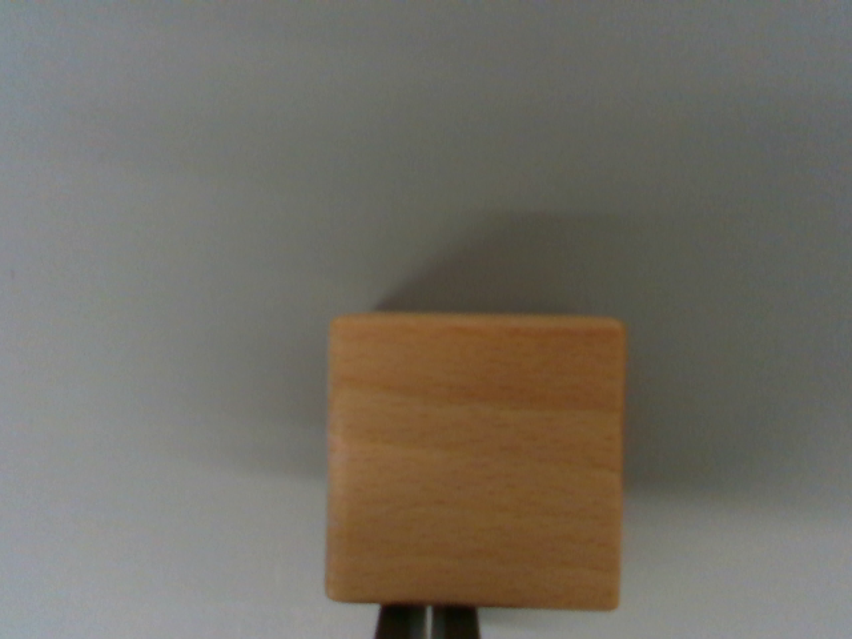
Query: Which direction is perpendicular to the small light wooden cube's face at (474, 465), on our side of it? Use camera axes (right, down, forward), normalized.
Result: [-0.06, 0.05, -1.00]
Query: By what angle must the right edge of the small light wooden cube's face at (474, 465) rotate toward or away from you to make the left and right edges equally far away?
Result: 0 degrees
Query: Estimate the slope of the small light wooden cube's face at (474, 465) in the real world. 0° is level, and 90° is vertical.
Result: 2 degrees
